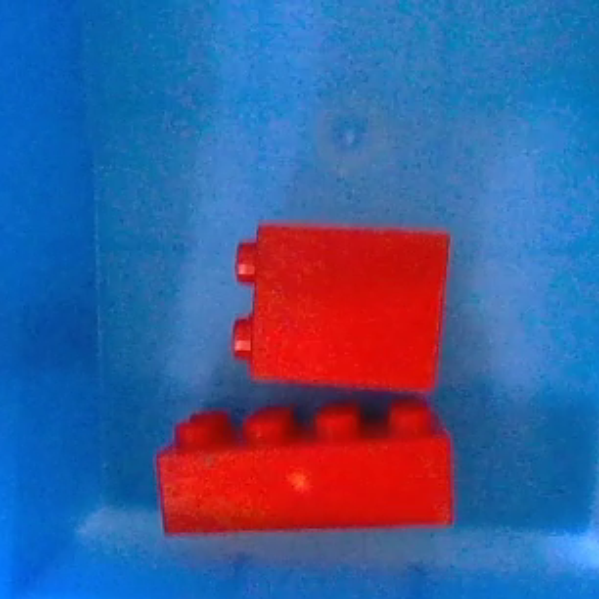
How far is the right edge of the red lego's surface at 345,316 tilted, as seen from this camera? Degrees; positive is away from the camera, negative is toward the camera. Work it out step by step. Normal (right, down, forward): [-0.09, 0.04, -1.00]
Result: -2
